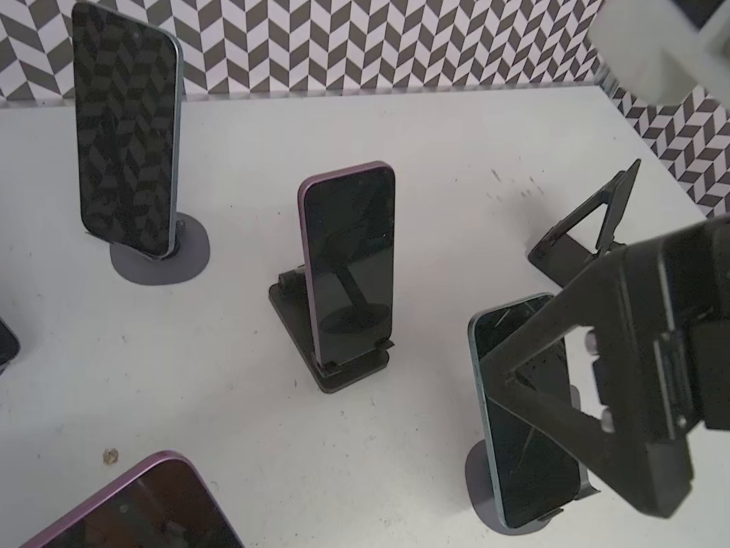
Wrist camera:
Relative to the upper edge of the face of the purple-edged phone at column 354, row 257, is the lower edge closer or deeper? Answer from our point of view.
deeper
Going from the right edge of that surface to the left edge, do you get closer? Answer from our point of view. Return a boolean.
true
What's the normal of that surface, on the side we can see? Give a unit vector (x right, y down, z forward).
[0.55, 0.45, -0.70]
